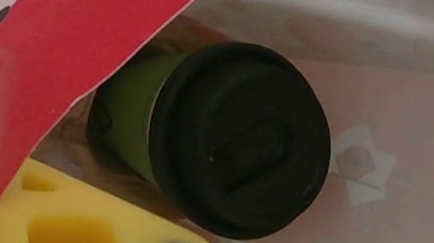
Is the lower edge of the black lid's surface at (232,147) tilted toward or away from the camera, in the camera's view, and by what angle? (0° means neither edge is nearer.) 13 degrees away from the camera
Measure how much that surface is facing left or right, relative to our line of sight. 31 degrees right
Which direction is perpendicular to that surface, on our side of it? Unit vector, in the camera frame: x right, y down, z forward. [0.49, 0.16, -0.86]
